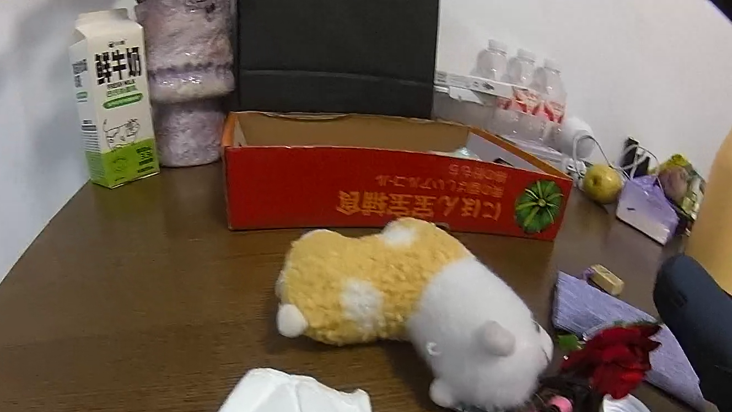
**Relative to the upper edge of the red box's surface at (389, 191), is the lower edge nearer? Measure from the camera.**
Nope

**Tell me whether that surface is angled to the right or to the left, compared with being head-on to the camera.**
Right

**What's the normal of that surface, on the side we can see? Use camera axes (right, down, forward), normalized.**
[0.24, 0.39, -0.89]

